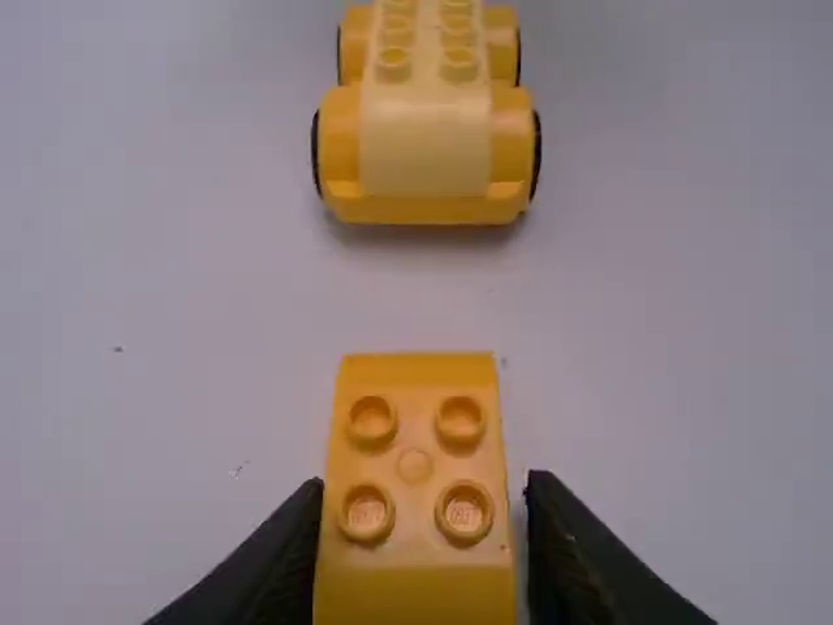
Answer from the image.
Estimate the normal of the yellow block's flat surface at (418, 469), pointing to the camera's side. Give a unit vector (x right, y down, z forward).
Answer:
[-0.06, -0.55, -0.83]
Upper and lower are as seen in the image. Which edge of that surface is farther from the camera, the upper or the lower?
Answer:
upper
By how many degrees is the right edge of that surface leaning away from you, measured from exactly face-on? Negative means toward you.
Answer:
-4
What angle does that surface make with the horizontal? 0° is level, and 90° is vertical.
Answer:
3°
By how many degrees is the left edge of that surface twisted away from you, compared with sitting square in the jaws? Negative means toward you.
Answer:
2
